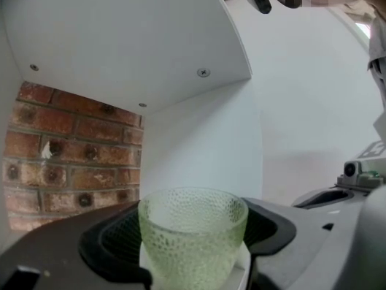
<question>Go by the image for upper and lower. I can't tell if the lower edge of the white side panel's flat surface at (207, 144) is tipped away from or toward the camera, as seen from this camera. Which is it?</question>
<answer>Toward the camera</answer>
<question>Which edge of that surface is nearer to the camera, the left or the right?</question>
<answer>The right edge</answer>
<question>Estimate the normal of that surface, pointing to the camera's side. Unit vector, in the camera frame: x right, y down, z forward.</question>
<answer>x=-0.57, y=-0.12, z=-0.81</answer>
